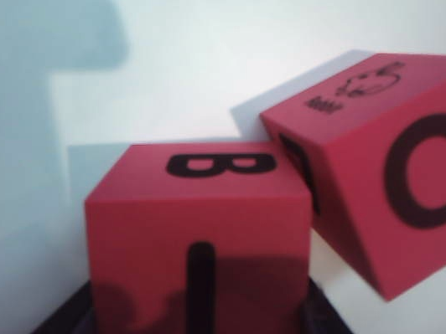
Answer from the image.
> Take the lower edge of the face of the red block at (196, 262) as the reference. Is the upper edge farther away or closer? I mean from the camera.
Closer
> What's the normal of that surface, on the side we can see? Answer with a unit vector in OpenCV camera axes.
[0.04, 0.26, -0.96]
